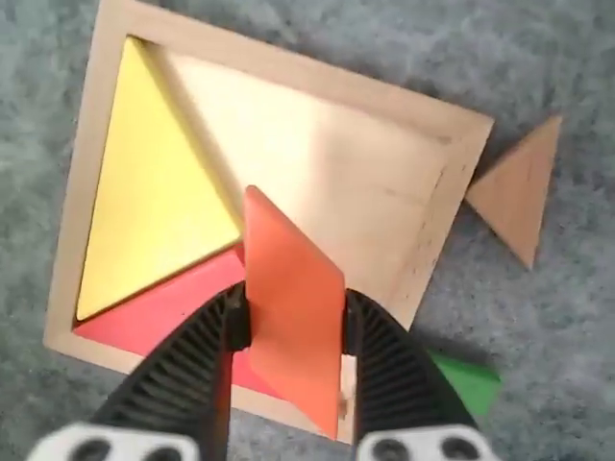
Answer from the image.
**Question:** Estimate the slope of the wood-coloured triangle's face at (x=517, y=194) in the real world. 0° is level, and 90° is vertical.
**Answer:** 7°

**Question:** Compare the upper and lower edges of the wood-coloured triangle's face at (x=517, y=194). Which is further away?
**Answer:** Lower

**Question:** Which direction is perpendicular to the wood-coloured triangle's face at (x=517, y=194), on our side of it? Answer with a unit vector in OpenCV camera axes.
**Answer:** x=-0.16, y=0.30, z=-0.94

